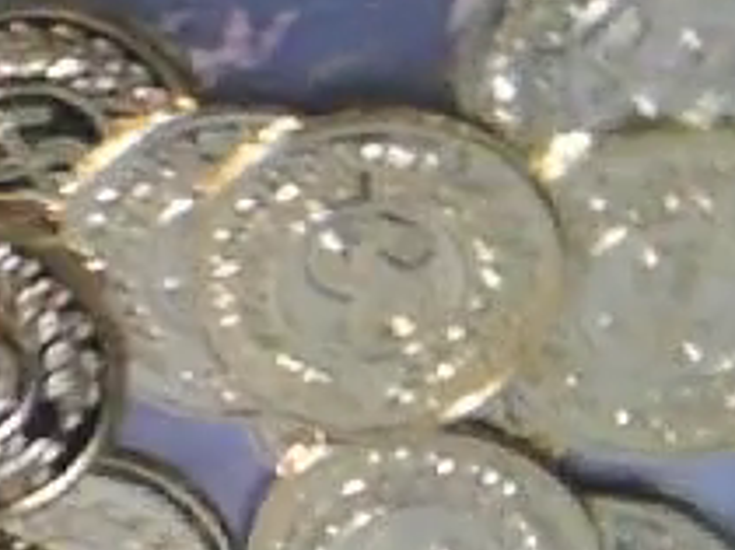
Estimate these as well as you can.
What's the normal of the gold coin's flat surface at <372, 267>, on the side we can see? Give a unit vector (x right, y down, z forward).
[0.12, 0.35, -0.93]
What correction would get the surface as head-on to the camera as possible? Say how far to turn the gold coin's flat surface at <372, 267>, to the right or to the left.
turn it 7 degrees left
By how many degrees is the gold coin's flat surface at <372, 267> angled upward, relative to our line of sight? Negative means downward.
-21
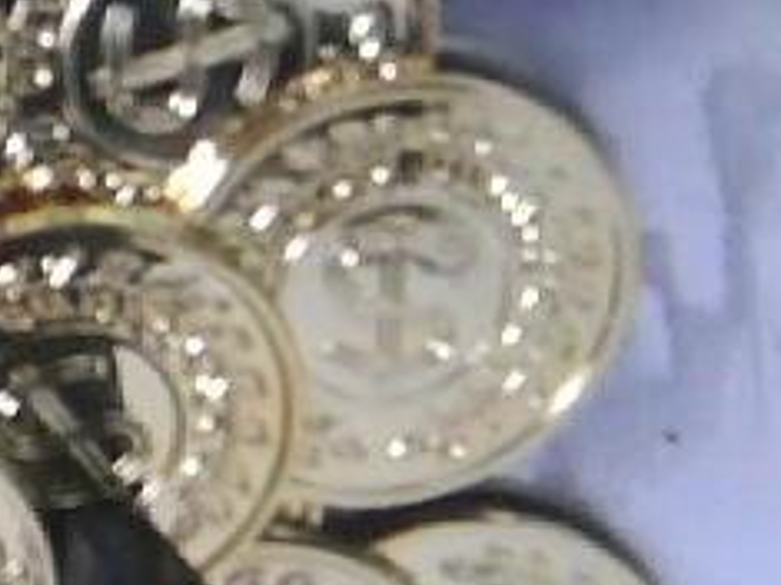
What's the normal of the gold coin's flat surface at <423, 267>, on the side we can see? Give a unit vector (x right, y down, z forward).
[0.33, 0.40, -0.85]
